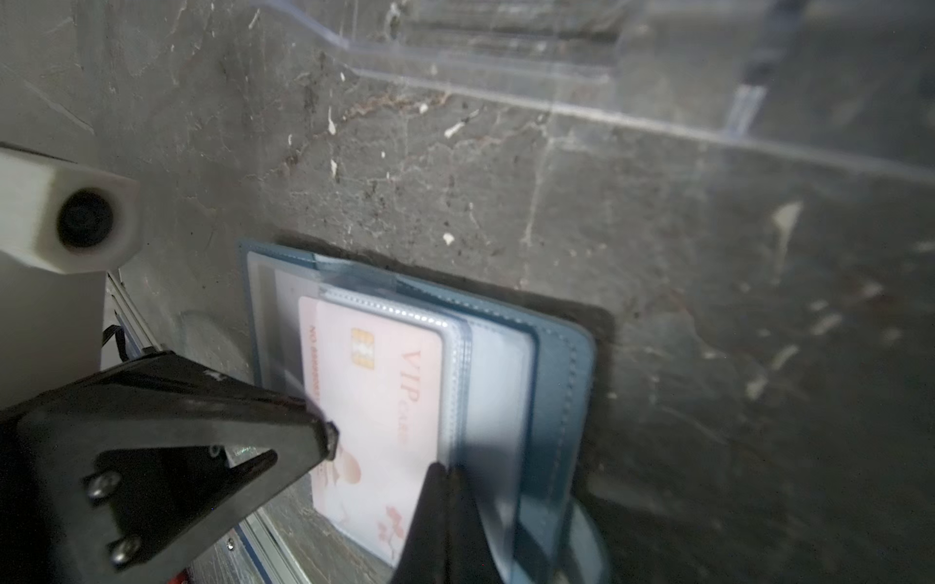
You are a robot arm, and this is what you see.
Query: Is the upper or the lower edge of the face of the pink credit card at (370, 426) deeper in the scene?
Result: Lower.
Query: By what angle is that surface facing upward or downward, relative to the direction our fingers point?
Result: Up by 13 degrees.
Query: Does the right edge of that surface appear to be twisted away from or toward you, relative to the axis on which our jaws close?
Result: Toward.
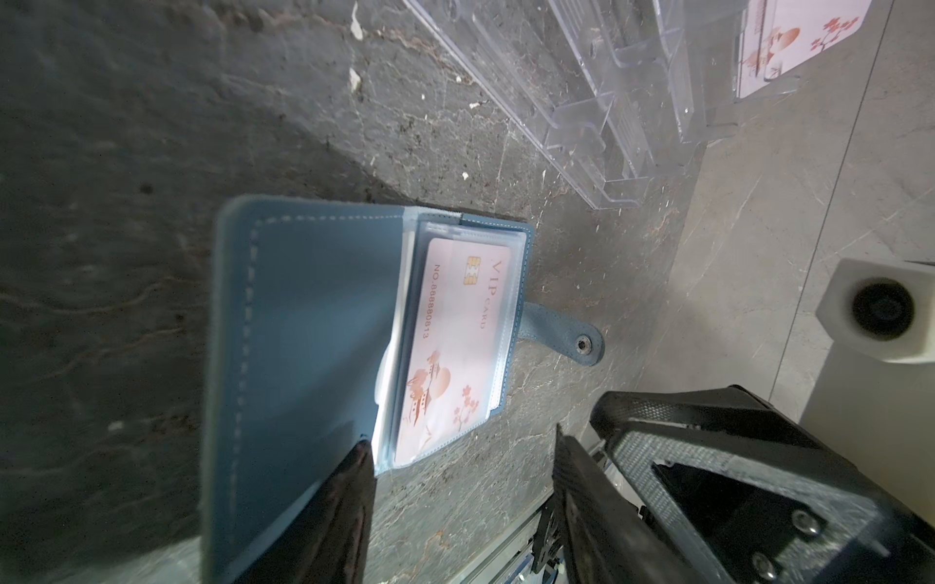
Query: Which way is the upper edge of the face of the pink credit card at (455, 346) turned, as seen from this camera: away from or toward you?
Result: Toward.
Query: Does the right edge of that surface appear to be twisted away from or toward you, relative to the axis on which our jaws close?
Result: Away.
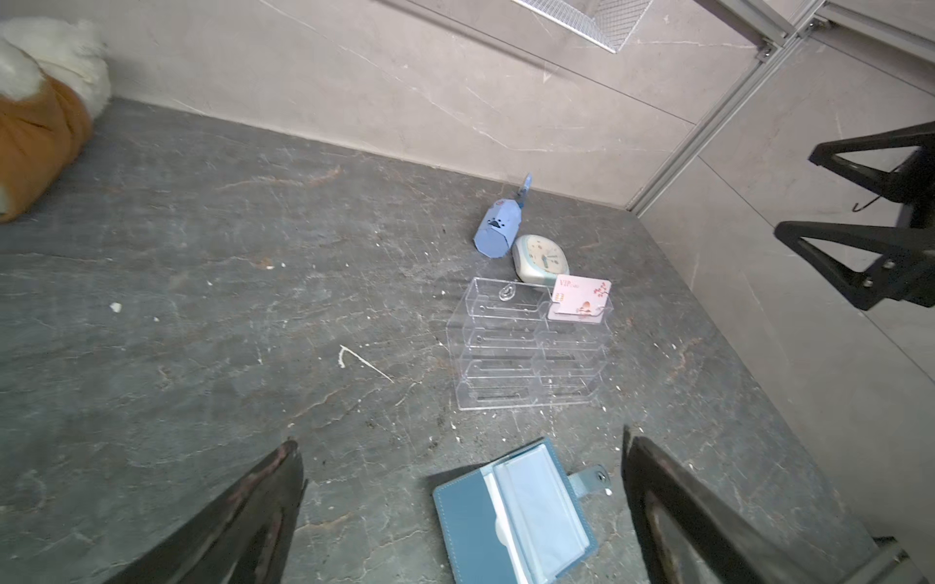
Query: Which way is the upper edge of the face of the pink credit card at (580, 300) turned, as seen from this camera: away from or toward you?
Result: Toward.
